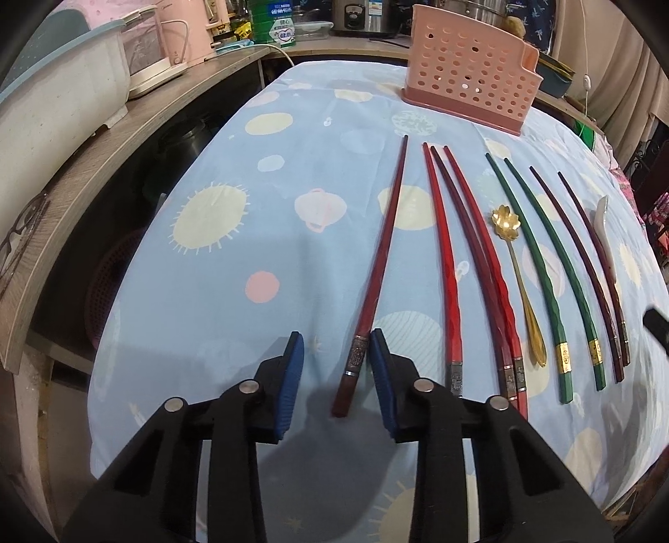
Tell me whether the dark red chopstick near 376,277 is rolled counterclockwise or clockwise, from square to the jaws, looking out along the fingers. CW
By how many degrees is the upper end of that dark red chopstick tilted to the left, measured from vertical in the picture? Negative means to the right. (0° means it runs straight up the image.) -14
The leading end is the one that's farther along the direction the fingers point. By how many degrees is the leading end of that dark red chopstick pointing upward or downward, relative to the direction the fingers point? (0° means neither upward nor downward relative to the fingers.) 45 deg up
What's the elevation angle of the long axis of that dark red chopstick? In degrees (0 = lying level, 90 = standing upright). 0 deg
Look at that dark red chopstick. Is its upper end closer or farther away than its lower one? farther away
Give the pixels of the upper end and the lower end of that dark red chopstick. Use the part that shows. 406,135 and 337,417
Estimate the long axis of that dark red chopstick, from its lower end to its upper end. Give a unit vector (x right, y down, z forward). (0.28, -0.83, 0.48)
